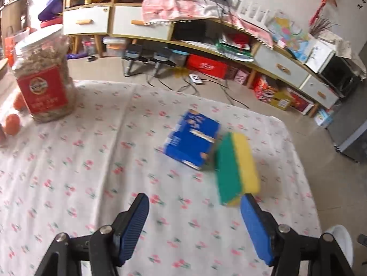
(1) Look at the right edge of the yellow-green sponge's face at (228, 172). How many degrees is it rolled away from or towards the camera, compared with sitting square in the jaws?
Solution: 72 deg towards the camera.
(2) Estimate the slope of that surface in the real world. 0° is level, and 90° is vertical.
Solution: 89 deg.
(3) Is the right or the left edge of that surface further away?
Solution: The left edge.
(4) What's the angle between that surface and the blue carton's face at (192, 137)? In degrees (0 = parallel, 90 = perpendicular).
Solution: 88 deg.
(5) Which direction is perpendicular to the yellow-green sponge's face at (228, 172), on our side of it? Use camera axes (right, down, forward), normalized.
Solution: x=-0.96, y=-0.13, z=-0.24
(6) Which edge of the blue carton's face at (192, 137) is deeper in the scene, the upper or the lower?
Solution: The upper edge.
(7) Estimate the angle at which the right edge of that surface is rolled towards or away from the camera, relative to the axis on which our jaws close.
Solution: 16 deg away from the camera.
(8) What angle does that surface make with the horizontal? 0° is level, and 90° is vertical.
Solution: 1 deg.
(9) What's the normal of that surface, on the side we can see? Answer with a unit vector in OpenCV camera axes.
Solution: x=0.24, y=-0.59, z=-0.77
